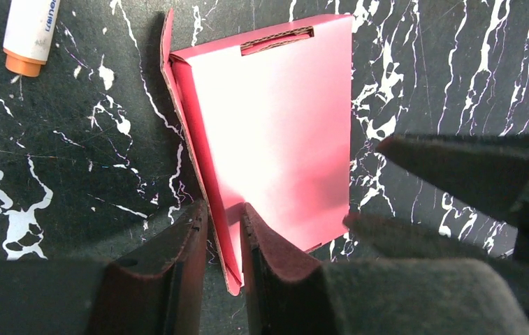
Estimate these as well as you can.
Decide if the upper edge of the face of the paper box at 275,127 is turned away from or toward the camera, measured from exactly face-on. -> toward
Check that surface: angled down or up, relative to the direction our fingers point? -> up
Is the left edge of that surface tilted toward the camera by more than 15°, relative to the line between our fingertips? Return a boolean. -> true
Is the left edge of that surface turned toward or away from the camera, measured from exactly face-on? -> toward
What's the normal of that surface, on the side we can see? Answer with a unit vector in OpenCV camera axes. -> [0.50, 0.39, -0.78]
